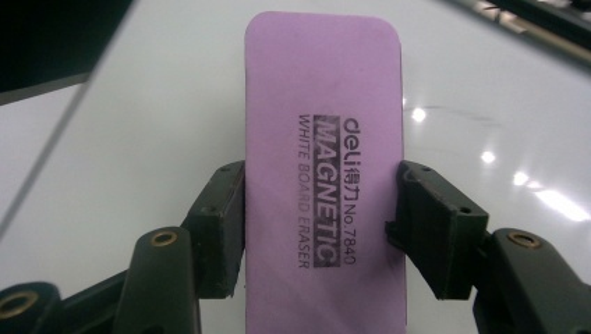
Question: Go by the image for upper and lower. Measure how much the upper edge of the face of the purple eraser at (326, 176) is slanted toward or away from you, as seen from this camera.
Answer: 2° toward me

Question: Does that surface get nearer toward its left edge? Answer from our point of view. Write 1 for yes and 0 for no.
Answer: 1

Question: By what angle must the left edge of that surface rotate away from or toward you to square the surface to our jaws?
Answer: turn it 5° away from me

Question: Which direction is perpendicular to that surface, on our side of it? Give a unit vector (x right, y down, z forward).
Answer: [0.10, 0.00, -1.00]

